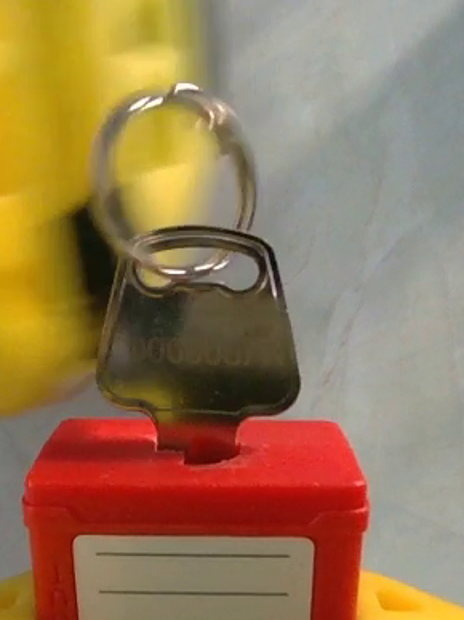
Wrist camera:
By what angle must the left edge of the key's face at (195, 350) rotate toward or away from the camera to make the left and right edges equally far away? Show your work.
Normal (right, down, forward): x=0.07, y=-0.05, z=-1.00
Result: Turn it 1° away from the camera.
